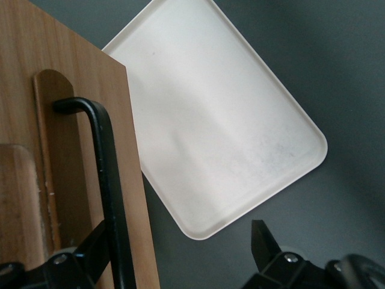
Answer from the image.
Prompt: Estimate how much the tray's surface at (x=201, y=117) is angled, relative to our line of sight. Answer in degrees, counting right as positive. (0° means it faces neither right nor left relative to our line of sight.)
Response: -13

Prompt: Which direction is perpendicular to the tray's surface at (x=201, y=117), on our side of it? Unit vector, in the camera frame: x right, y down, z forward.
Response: (-0.26, 0.01, -0.96)

